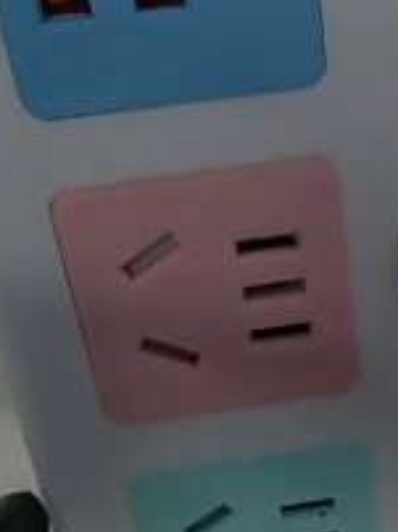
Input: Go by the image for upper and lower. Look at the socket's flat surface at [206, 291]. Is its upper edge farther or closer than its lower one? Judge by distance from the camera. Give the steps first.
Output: Normal (right, down, forward): (-0.02, 0.44, -0.90)
Result: Closer
